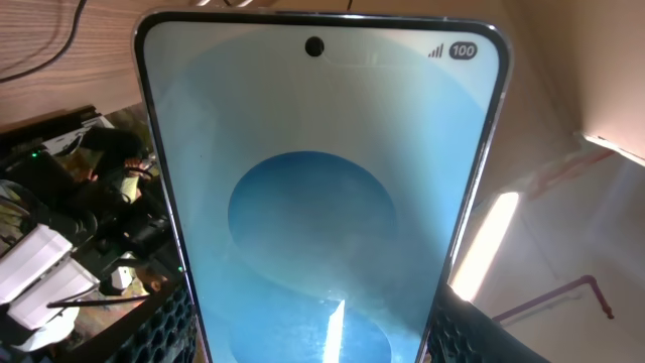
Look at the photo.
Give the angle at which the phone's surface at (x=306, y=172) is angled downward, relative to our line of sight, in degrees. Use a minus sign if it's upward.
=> 25
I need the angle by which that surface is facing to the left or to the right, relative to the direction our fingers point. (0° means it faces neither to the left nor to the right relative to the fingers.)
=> Left by 2 deg.
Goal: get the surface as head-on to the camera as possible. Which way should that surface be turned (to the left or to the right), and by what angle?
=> Turn it right by 5 deg.
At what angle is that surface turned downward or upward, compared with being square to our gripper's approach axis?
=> 0 deg.
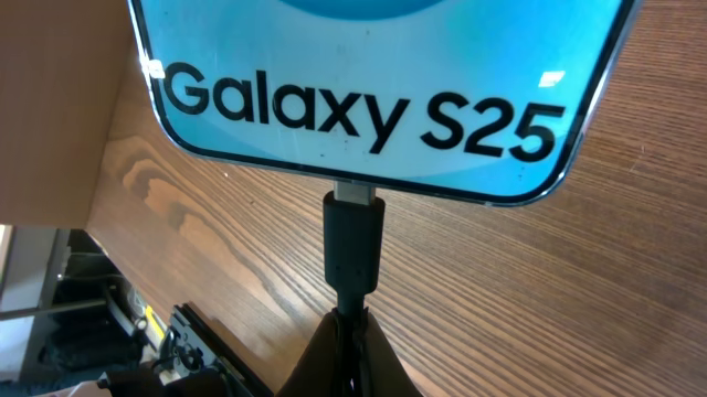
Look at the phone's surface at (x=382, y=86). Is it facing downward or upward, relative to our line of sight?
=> Down.
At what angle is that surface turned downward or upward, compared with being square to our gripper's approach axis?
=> Down by 1 deg.
